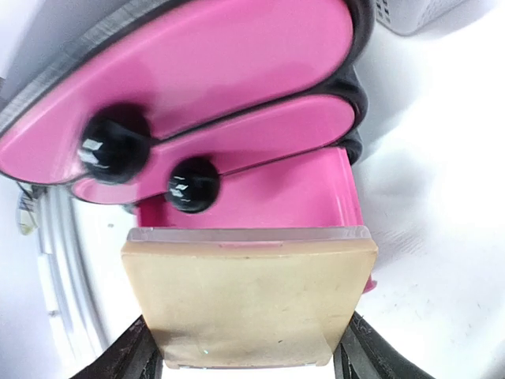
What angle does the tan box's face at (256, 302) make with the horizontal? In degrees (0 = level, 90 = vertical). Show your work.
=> Normal (right, down, forward): (0.04, 0.42, -0.91)
Up: (-0.30, -0.25, -0.92)
Result: 44 deg
